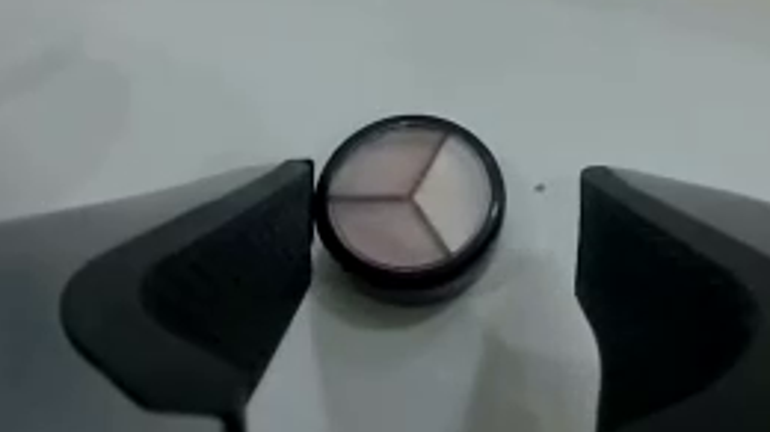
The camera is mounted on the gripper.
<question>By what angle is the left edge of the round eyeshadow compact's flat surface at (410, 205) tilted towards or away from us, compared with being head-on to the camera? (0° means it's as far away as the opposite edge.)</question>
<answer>4 degrees away</answer>
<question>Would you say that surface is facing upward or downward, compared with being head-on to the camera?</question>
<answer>up</answer>
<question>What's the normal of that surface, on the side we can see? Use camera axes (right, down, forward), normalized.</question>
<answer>[-0.11, -0.37, -0.92]</answer>
